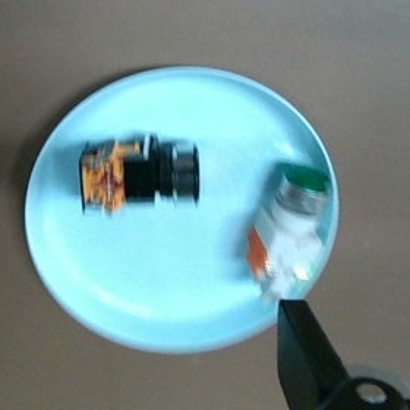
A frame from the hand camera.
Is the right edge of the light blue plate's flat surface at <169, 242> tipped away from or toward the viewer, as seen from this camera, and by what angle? Away from the viewer by 7 degrees.
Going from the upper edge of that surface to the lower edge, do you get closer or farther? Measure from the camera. Farther.
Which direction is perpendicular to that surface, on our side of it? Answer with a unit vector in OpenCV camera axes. [0.16, 0.45, -0.88]
